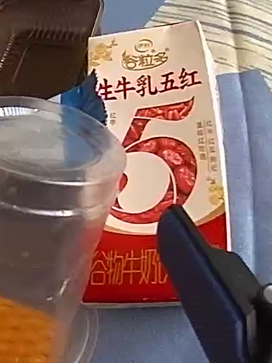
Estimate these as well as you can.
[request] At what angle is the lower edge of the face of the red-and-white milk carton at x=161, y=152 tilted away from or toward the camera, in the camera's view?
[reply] 22° toward the camera.
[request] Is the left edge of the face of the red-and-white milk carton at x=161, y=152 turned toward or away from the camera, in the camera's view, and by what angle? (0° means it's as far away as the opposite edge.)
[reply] 7° away from the camera.
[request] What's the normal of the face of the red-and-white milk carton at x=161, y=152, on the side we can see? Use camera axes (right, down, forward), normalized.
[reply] x=-0.16, y=-0.31, z=-0.94
